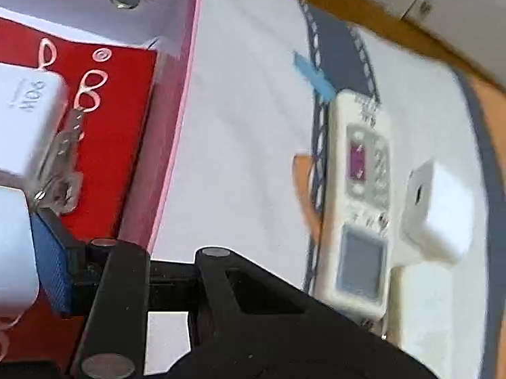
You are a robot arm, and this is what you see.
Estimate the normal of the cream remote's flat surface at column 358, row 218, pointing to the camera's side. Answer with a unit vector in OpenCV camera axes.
[0.48, -0.35, -0.80]

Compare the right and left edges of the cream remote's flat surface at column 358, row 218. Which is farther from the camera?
right

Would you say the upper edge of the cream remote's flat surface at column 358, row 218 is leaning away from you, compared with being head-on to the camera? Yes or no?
yes

